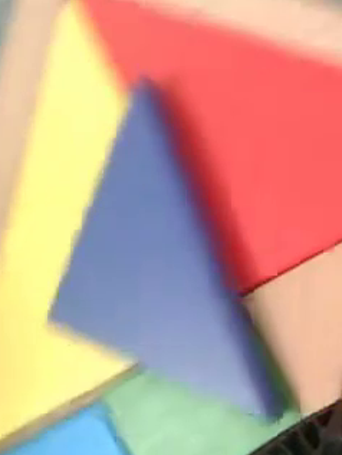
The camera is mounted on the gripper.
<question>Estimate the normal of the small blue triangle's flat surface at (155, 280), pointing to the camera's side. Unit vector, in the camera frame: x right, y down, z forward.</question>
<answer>[-0.44, -0.04, -0.89]</answer>
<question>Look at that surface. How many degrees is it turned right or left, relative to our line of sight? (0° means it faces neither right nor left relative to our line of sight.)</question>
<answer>28 degrees left</answer>
